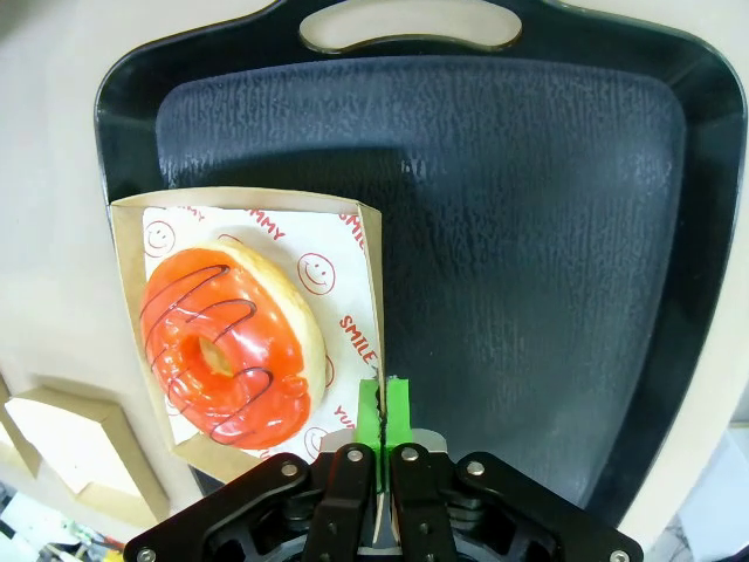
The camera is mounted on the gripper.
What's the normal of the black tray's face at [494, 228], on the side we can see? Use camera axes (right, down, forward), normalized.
[-0.13, 0.39, -0.91]
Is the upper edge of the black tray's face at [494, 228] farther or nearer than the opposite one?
Nearer
